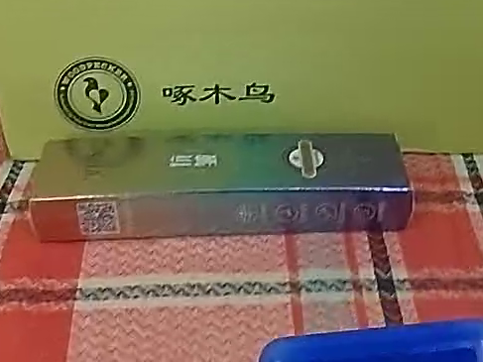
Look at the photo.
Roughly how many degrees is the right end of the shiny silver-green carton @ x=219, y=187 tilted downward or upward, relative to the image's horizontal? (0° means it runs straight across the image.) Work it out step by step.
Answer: Ends: right x=411, y=182; left x=28, y=196
Result: upward by 2 degrees
